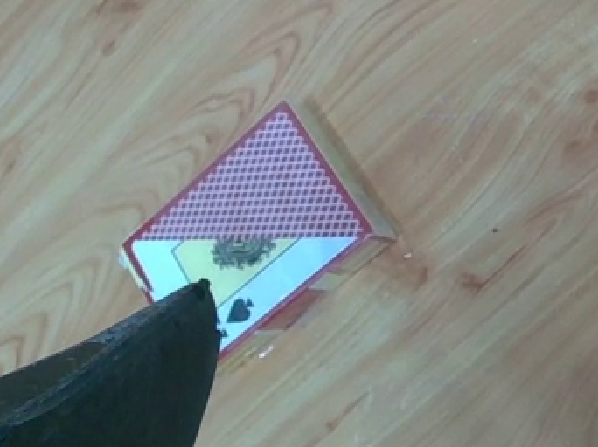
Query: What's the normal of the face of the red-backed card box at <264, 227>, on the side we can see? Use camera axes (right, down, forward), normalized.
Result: x=-0.49, y=-0.10, z=-0.87
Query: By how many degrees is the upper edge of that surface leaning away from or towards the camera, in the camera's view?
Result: 6 degrees away from the camera.
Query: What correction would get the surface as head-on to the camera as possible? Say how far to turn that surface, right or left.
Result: Turn it 32 degrees right.
